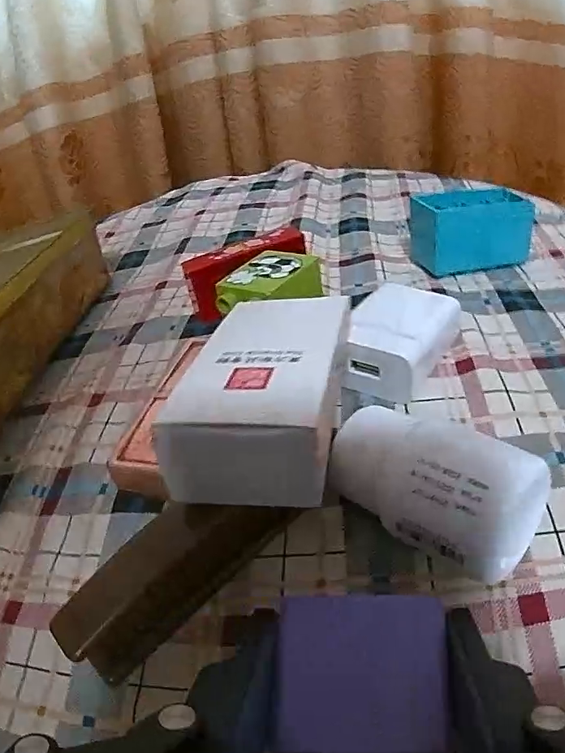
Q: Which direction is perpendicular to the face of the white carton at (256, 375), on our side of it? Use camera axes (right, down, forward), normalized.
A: (-0.11, -0.85, -0.51)
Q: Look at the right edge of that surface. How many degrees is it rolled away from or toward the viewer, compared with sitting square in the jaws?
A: toward by 1 degree
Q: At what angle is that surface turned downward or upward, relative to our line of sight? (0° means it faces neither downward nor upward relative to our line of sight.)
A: up by 59 degrees
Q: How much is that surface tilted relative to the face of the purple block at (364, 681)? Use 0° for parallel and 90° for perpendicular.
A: 10 degrees
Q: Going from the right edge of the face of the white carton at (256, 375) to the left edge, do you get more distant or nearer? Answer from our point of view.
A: more distant
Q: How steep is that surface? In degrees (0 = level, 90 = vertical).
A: 6 degrees
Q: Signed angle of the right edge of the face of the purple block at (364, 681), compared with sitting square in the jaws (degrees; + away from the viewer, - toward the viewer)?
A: -1
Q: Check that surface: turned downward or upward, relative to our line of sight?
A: up
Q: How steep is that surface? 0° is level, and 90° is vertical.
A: 7 degrees
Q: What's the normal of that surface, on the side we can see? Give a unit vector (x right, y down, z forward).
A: (-0.12, -0.75, -0.65)
